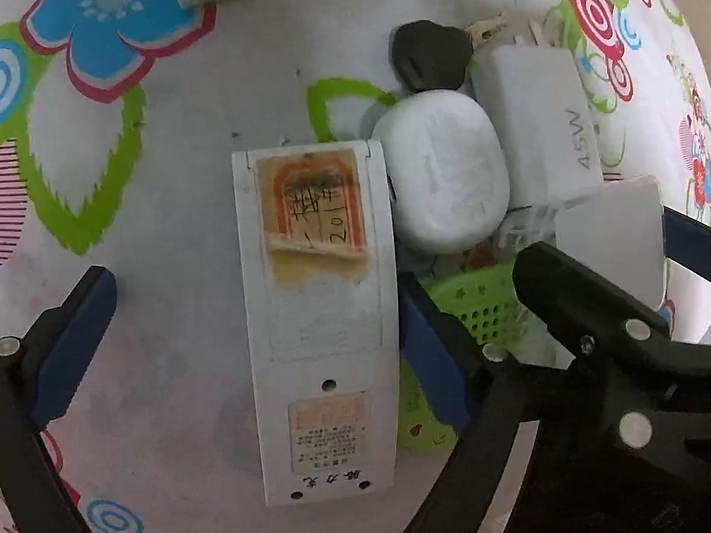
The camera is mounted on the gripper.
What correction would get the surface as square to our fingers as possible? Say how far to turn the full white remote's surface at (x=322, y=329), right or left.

turn it 3 degrees right

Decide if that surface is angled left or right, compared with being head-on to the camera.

right

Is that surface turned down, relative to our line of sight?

yes

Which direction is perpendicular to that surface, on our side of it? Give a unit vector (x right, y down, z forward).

[0.25, 0.12, -0.96]

